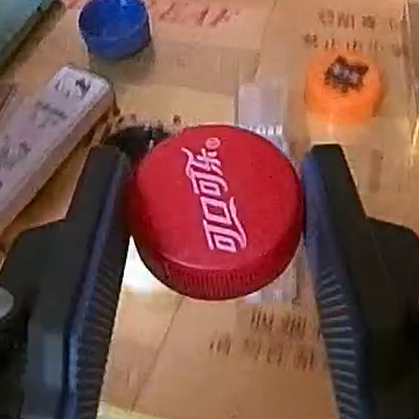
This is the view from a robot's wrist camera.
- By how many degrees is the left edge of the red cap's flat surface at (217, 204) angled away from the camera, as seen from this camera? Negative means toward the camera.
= -3
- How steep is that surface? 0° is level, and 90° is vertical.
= 10 degrees.
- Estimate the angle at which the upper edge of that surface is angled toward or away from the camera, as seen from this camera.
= Away by 25 degrees.
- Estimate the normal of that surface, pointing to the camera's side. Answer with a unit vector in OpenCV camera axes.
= [0.03, -0.41, -0.91]
